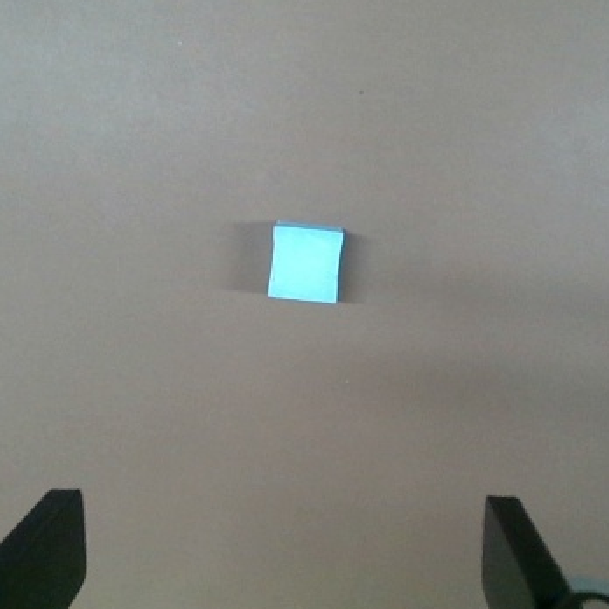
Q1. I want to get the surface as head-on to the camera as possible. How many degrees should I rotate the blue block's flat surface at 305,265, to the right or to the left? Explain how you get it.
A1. Normal (right, down, forward): [0.02, 0.19, -0.98]
Result: Turn it 1° left.

